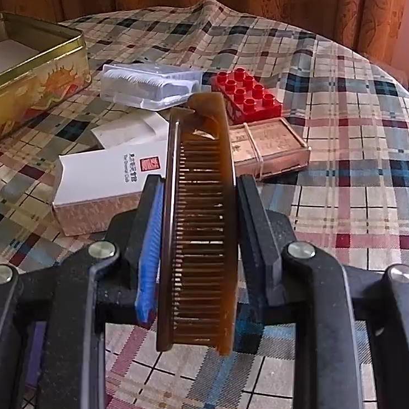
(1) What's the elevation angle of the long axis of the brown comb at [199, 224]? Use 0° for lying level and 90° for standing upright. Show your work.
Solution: Ends: upper [200, 92]; lower [197, 355]
Axis, lower to upper (right, down, forward): (0.00, -0.89, 0.46)
Up: (-0.08, -0.66, -0.74)
Result: 14°
